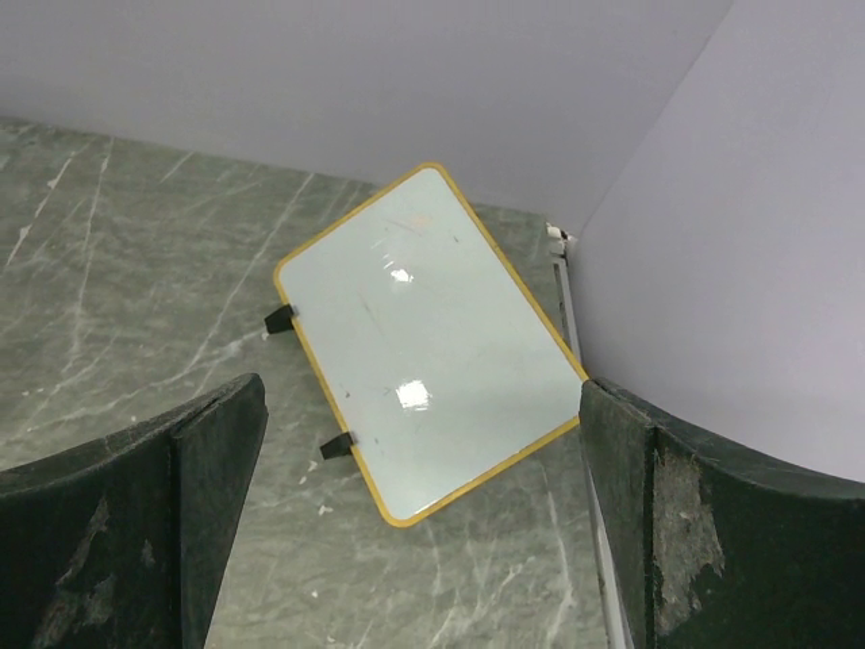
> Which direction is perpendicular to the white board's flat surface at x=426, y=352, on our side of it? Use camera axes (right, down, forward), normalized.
[-0.29, -0.26, -0.92]
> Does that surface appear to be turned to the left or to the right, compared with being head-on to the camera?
left
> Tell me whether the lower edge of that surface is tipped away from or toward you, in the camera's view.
toward
